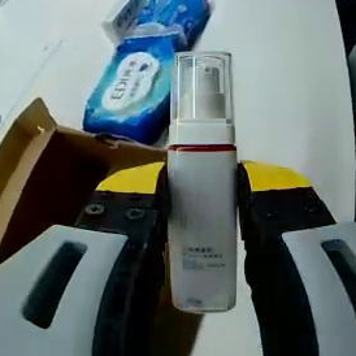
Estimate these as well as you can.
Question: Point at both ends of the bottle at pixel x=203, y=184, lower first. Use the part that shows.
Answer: x=201, y=312 and x=205, y=52

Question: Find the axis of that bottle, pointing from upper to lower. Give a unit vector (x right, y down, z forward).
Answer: x=-0.03, y=0.99, z=0.10

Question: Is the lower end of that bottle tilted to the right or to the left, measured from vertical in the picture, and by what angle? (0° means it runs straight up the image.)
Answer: Left by 1 degree

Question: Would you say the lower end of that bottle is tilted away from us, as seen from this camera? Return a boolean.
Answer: True

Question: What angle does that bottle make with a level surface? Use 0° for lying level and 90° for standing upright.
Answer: 25 degrees

